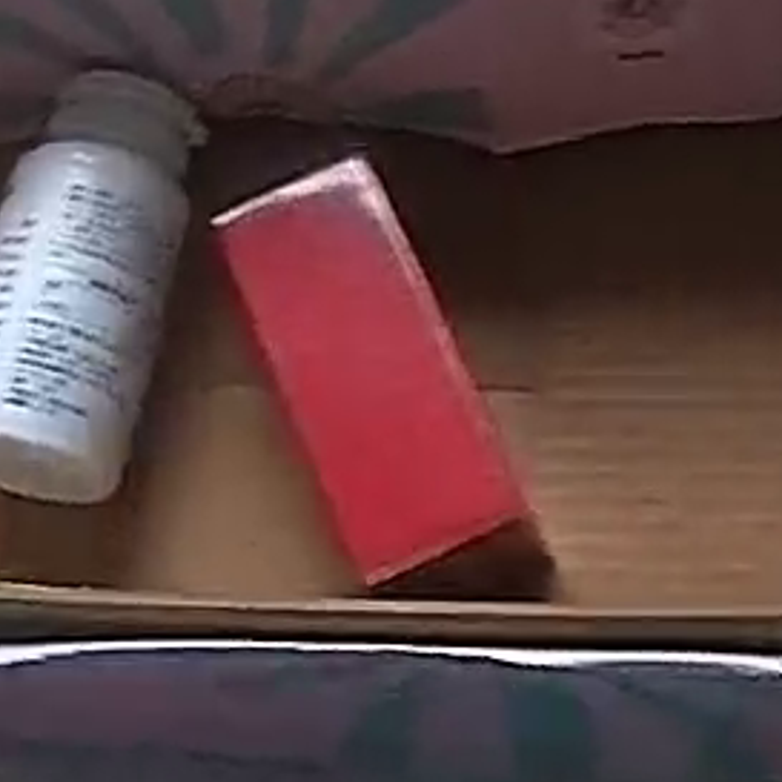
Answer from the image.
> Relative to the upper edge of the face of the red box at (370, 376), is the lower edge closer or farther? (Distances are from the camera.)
Closer
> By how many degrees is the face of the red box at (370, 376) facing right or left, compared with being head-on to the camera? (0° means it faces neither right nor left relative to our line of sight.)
Left by 15 degrees
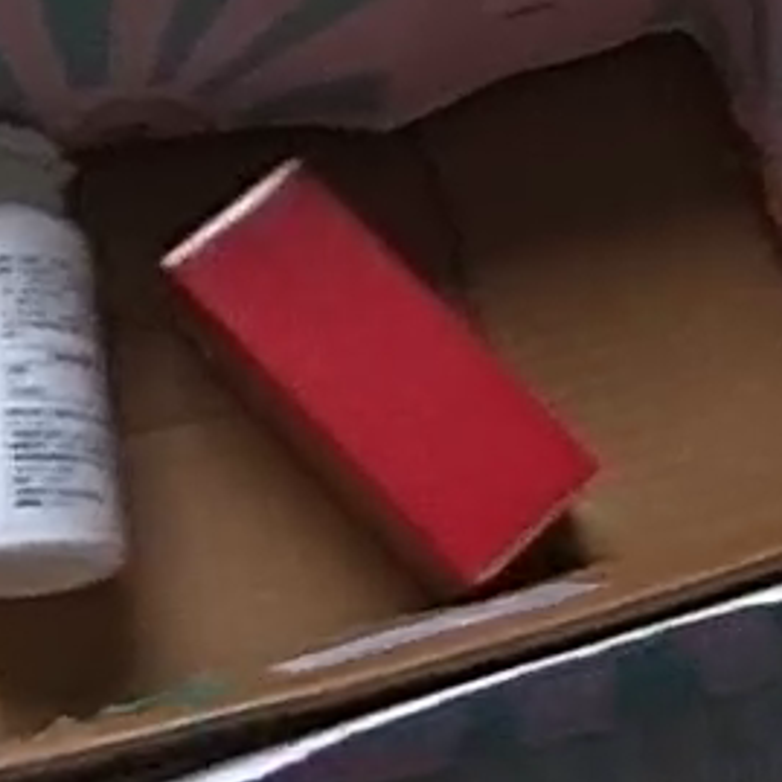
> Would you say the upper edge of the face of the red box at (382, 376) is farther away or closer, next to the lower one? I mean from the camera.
Farther away
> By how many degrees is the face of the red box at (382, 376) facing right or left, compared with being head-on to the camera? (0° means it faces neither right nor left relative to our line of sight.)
Right by 5 degrees
